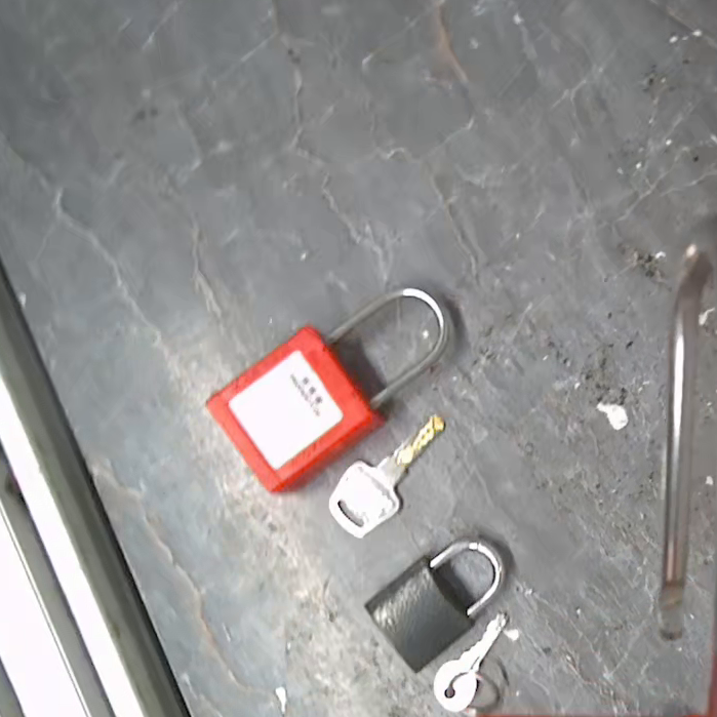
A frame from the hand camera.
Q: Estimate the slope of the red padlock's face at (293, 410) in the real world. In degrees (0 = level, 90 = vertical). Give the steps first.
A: Normal (right, down, forward): x=-0.24, y=-0.15, z=-0.96
Up: x=-0.25, y=-0.16, z=-0.96
Result: 1 deg
